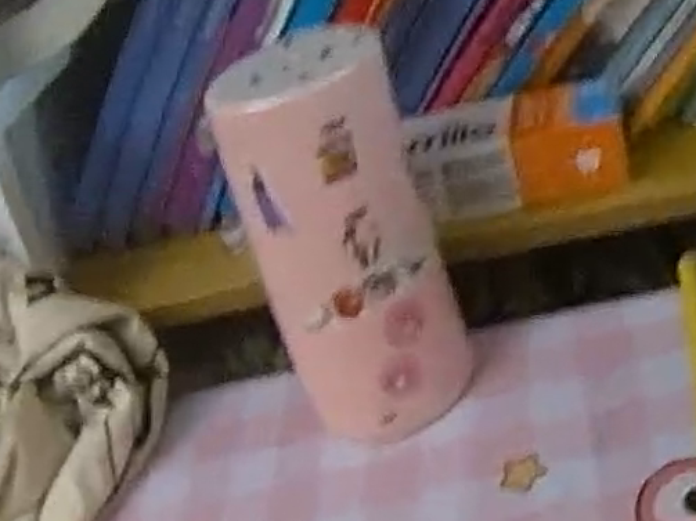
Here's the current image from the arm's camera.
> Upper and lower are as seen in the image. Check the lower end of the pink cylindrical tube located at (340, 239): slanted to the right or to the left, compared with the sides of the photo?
right
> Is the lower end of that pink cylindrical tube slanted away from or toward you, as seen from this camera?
away
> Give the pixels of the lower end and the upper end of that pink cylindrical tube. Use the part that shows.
(415, 434) and (283, 38)
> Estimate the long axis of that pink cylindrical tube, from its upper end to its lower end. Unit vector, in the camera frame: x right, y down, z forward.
x=0.32, y=0.84, z=0.43
